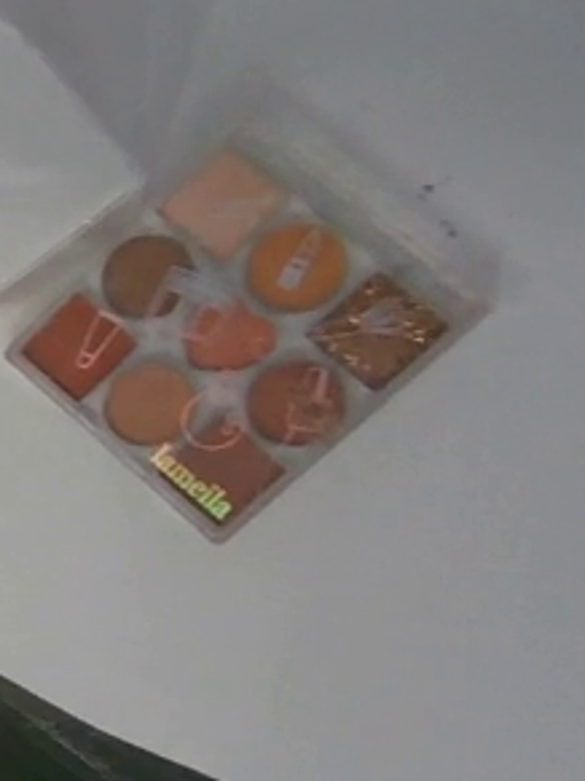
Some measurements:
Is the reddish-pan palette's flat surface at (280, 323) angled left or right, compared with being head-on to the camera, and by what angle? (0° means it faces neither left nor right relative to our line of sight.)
right by 8°
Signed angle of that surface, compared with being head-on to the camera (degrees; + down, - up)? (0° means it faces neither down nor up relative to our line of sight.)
-5
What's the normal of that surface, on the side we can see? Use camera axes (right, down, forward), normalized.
x=0.14, y=-0.04, z=-0.99
